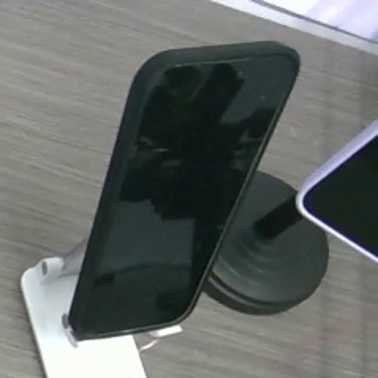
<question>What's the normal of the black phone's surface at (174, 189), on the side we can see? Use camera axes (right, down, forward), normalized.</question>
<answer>x=0.53, y=0.49, z=-0.69</answer>
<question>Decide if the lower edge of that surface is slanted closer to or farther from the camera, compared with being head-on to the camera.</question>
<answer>Farther</answer>
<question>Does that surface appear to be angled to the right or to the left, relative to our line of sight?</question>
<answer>Right</answer>
